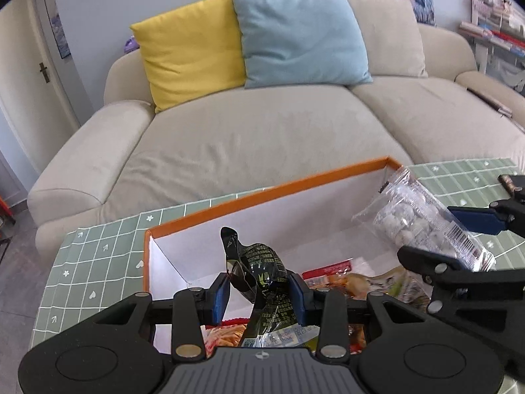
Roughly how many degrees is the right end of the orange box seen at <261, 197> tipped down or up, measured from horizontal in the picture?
Up by 17°
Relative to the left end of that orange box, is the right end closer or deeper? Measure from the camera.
Deeper
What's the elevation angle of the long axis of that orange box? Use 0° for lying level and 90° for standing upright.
1°
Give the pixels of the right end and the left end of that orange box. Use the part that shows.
<399, 157> and <125, 243>
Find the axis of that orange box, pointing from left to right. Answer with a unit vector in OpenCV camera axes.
x=0.95, y=-0.30, z=0.12
